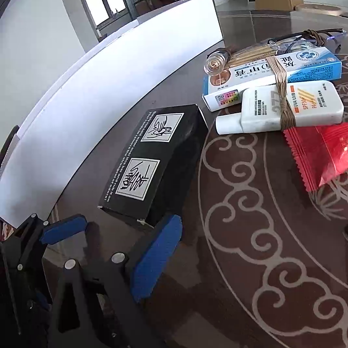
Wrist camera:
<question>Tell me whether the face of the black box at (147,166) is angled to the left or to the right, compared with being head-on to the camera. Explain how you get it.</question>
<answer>Normal (right, down, forward): [-0.46, -0.52, -0.72]
Result: to the left</answer>
